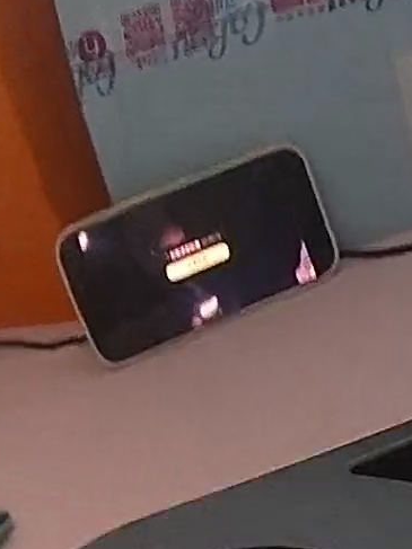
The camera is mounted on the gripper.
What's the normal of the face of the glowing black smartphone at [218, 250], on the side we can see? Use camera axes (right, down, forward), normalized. x=0.00, y=0.20, z=-0.98
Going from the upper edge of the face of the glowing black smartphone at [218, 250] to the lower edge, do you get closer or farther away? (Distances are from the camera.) farther away
